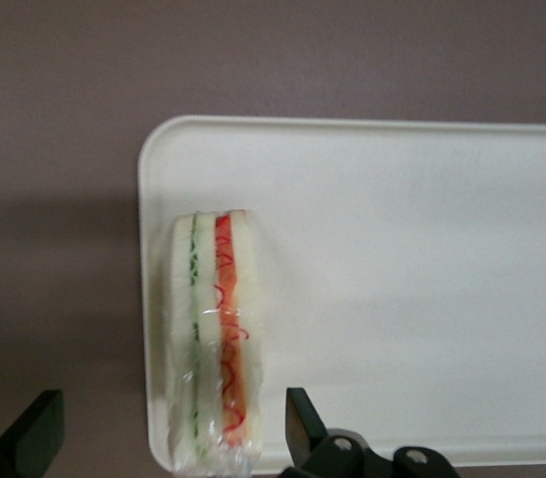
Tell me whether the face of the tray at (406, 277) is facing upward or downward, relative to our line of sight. downward
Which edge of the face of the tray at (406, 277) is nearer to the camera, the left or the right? the left edge
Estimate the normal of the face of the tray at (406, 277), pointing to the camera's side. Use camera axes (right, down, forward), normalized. x=0.17, y=0.20, z=-0.96
